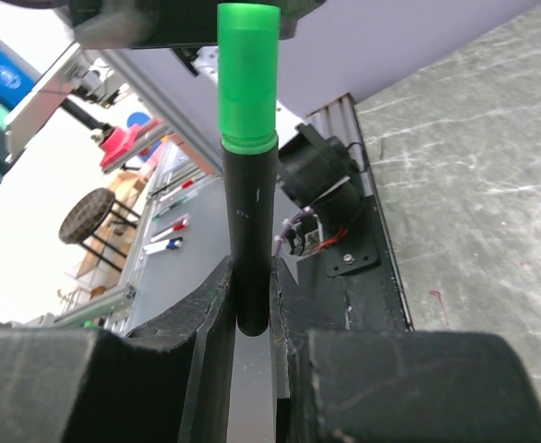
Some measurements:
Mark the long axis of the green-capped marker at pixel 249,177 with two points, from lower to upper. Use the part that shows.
250,335 and 248,4
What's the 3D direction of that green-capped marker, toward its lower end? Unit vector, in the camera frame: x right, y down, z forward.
(-0.03, 0.84, 0.55)
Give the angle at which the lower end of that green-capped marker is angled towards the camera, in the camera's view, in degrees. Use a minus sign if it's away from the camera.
-32
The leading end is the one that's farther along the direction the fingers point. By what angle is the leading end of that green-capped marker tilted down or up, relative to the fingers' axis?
Up by 73 degrees.
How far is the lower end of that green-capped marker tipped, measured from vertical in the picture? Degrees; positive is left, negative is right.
0
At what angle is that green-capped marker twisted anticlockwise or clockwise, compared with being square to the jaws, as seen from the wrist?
Clockwise by 2 degrees.
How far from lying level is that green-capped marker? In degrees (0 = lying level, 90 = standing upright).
52 degrees.
